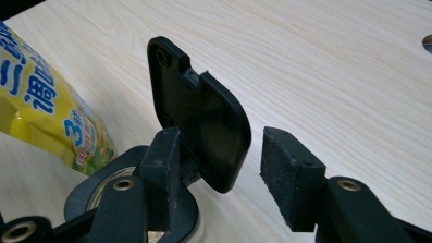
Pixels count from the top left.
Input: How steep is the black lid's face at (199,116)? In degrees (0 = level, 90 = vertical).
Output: 80°
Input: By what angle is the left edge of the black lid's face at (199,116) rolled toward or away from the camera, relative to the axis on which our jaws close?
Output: 53° away
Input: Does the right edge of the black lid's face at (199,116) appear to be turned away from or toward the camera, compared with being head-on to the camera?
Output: Toward
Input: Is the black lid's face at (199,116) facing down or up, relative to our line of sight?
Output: Down
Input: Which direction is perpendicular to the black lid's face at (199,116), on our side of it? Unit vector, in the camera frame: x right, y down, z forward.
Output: x=-0.77, y=0.45, z=-0.45
